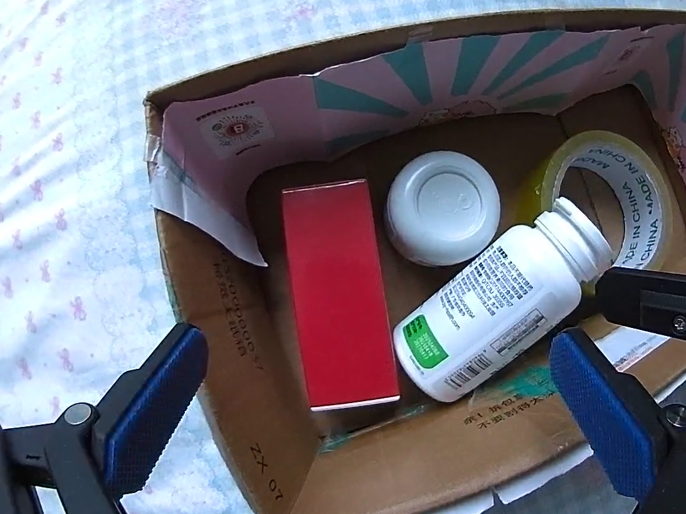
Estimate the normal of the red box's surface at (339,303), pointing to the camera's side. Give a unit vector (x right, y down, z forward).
(-0.02, -0.10, -1.00)
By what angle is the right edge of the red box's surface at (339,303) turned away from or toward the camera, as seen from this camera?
2° toward the camera
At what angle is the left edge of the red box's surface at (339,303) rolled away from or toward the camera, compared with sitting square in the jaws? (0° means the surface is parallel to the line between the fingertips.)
3° toward the camera
